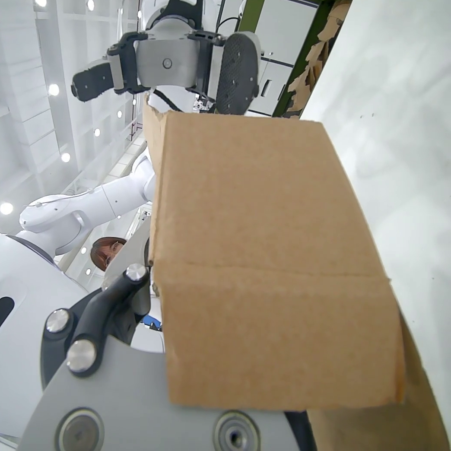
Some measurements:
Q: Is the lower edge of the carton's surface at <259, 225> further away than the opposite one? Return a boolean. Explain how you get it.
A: Normal (right, down, forward): (0.21, -0.50, -0.84)
Result: false
